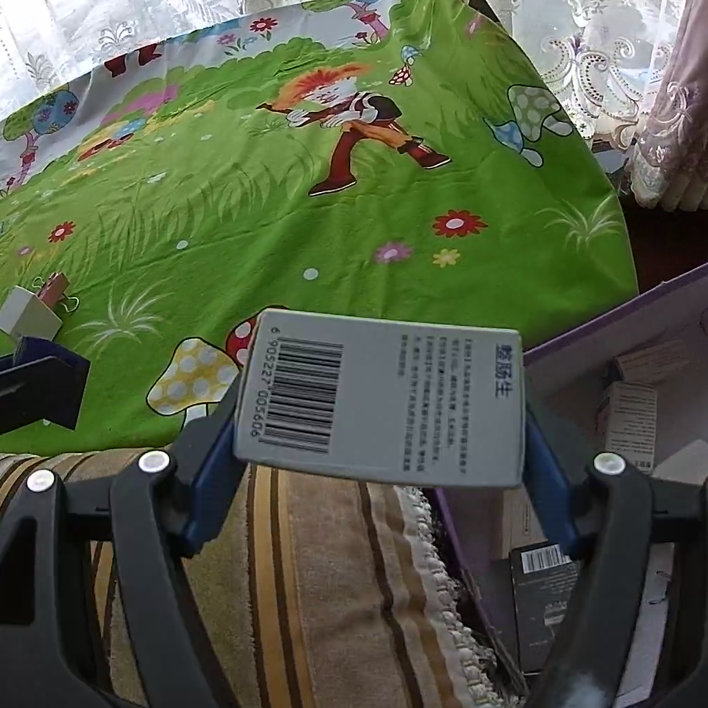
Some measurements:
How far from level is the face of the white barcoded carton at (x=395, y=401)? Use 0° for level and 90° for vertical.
12 degrees.
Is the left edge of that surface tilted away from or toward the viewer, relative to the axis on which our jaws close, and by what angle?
0 degrees.
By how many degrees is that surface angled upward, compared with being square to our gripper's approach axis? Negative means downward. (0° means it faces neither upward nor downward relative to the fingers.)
45
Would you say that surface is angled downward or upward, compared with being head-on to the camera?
Up.
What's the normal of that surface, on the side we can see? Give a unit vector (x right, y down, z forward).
[-0.06, -0.31, -0.95]
